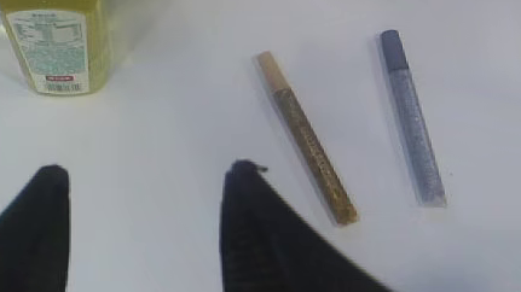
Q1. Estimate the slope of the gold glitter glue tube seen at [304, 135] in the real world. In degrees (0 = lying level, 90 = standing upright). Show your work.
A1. Ends: upper [262, 53]; lower [349, 223]
Axis, lower to upper (right, down, forward): [-0.40, -0.89, 0.22]
Up: [0.20, -0.30, -0.93]
Result: 1°.

